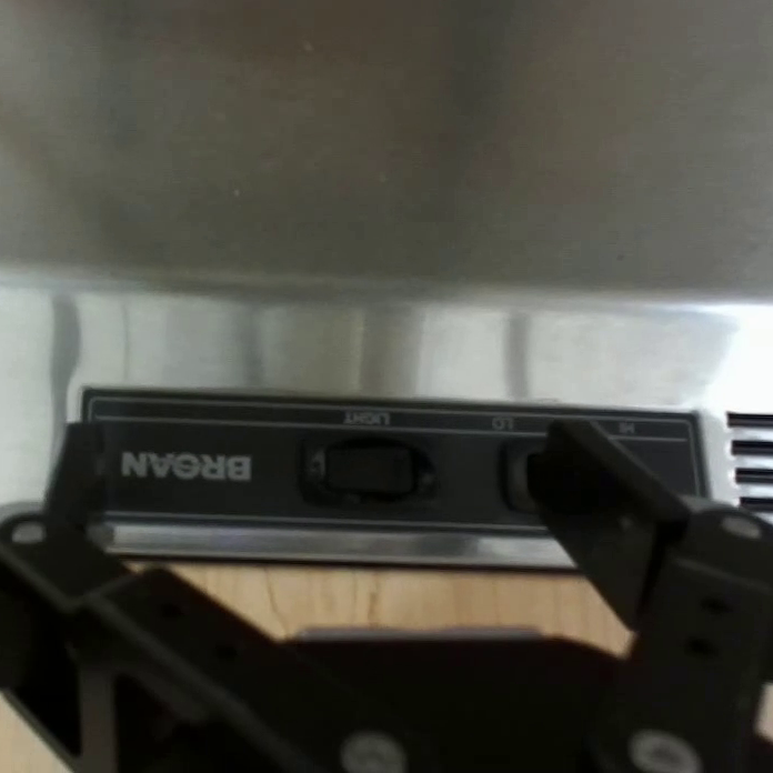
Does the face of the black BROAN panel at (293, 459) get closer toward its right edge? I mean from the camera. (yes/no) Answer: No
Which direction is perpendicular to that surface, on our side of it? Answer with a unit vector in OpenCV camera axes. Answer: x=0.29, y=-0.20, z=-0.94
